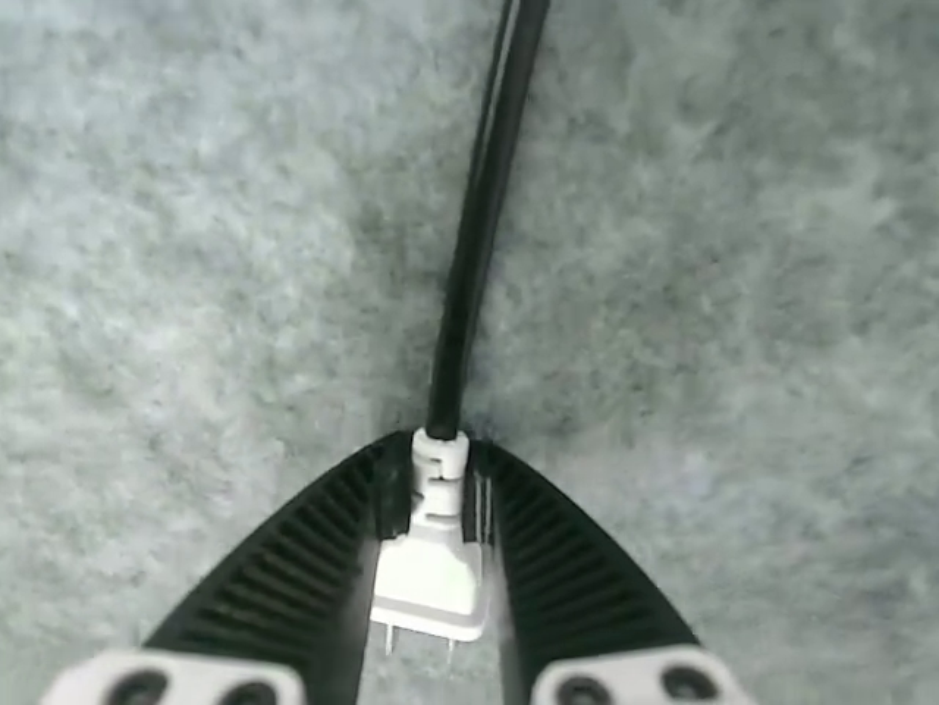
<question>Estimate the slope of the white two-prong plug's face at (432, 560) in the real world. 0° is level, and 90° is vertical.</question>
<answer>6 degrees</answer>
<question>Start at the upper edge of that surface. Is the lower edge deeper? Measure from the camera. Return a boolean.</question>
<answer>True</answer>
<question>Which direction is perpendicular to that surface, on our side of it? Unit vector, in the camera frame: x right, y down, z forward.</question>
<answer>x=-0.07, y=0.43, z=-0.90</answer>
